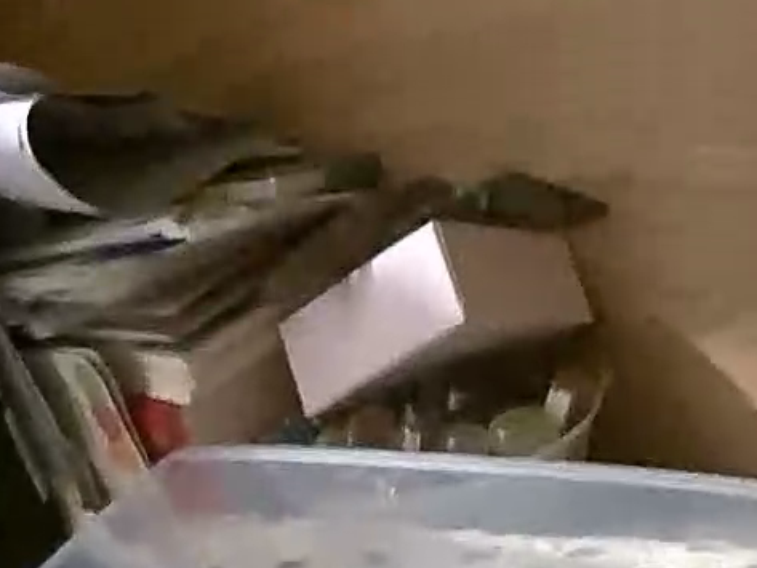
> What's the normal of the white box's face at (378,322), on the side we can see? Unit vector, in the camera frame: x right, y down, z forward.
(-0.64, 0.06, -0.76)
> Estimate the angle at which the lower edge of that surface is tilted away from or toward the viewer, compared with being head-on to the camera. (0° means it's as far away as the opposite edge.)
7 deg away
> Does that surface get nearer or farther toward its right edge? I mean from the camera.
nearer
